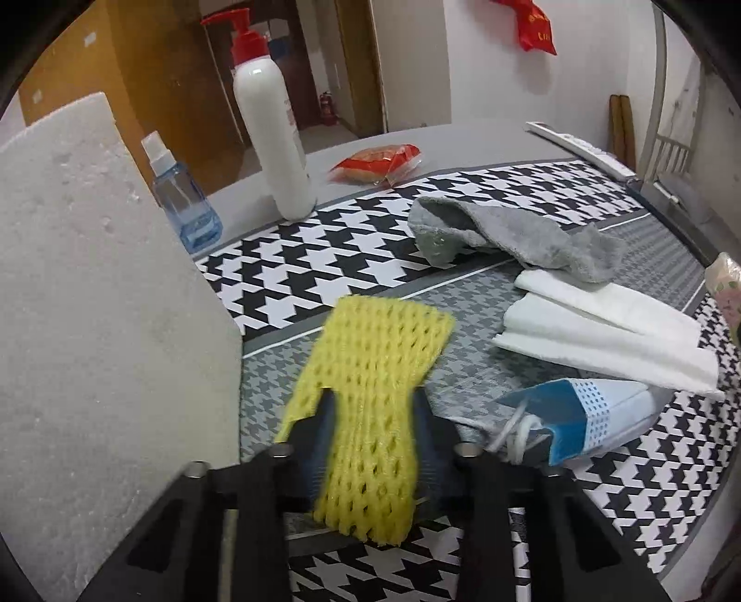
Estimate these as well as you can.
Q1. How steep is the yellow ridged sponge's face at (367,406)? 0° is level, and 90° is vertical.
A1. 2°

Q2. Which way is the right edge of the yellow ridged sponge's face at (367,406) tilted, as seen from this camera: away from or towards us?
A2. towards

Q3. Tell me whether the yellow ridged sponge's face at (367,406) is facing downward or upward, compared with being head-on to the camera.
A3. up

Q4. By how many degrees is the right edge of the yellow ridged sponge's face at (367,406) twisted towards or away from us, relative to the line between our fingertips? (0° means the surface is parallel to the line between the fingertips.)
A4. 10° towards

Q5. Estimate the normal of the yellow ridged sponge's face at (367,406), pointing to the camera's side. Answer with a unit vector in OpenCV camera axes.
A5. [-0.16, -0.60, -0.78]

